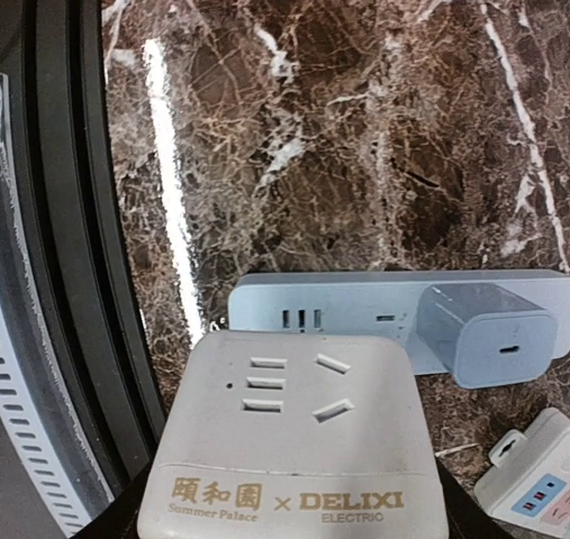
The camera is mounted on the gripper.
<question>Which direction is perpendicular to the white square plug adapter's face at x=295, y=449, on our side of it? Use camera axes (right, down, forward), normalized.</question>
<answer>(0.00, -0.84, -0.54)</answer>
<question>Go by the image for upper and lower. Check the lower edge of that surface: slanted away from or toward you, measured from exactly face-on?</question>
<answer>toward me</answer>
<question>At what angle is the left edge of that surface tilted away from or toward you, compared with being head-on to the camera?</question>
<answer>1 degree toward me</answer>
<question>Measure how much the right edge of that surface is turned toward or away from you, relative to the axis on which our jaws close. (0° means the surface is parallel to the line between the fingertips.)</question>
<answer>1 degree away from me</answer>
